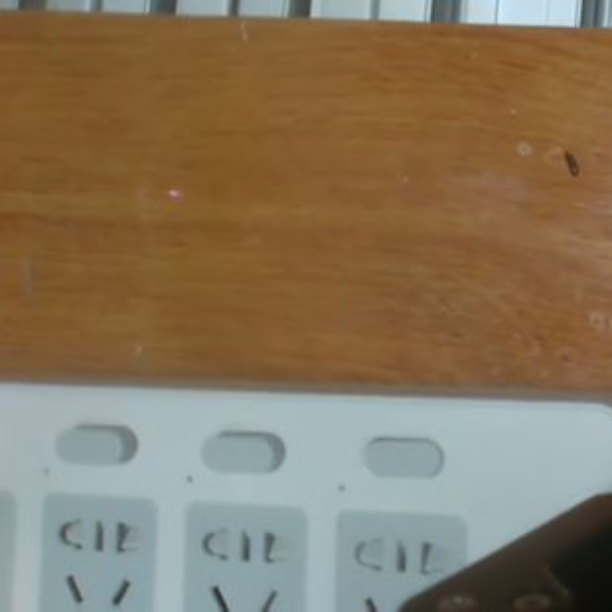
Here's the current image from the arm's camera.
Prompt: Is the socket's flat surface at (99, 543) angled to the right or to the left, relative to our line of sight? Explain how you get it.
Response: Normal (right, down, forward): x=-0.48, y=0.04, z=-0.88
Result: Left.

